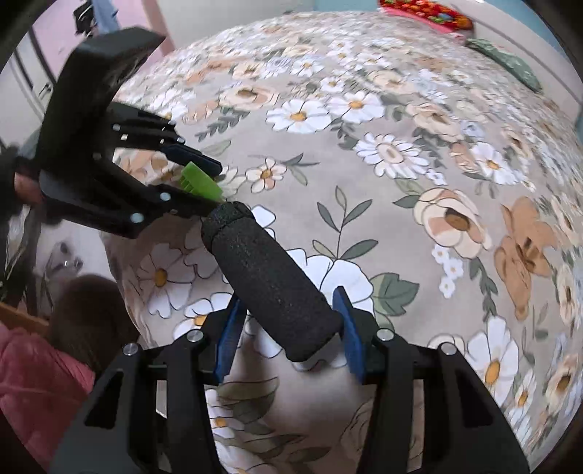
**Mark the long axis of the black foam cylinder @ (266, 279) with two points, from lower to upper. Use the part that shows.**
(322, 346) and (214, 209)

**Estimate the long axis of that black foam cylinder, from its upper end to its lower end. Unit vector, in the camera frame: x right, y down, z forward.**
[0.63, 0.70, -0.34]

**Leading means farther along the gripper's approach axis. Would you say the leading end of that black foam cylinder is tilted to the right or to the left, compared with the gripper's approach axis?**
Left.

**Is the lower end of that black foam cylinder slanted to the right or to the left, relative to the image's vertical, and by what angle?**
Right by 38°.

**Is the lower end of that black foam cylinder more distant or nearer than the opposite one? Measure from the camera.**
Nearer.

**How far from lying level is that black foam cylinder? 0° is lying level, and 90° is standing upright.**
4°.

